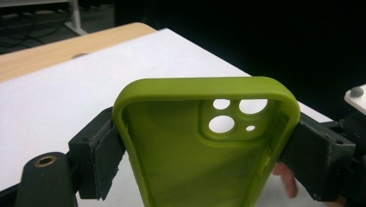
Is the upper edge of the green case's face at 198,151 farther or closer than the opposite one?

closer

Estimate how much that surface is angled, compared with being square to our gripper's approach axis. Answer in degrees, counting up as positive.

-13

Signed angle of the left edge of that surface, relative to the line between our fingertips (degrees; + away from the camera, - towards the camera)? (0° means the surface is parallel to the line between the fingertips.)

-2

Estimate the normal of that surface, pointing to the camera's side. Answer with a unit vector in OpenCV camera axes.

(0.04, 0.51, -0.86)

